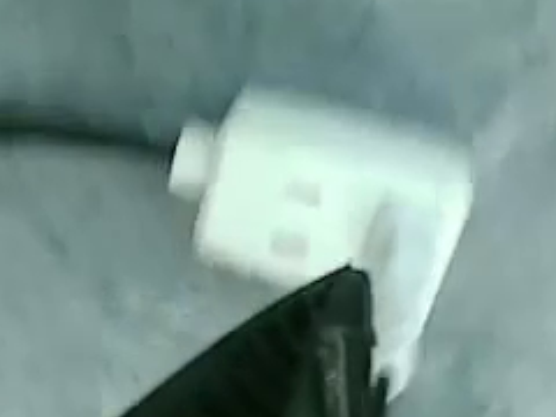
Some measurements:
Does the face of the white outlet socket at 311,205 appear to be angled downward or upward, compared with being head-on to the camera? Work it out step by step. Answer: Normal (right, down, forward): (-0.22, 0.46, -0.86)
Result: Downward
